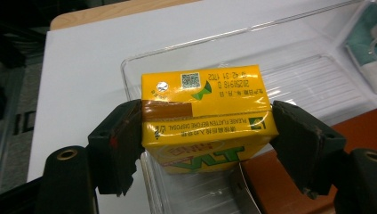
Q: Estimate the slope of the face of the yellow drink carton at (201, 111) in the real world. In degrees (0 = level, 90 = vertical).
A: 10 degrees
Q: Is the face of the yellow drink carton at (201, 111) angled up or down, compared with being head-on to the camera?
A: Up
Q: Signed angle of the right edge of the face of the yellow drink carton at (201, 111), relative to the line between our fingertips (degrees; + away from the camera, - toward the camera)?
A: -2
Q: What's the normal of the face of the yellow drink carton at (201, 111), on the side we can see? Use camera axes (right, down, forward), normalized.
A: x=-0.03, y=-0.35, z=-0.94
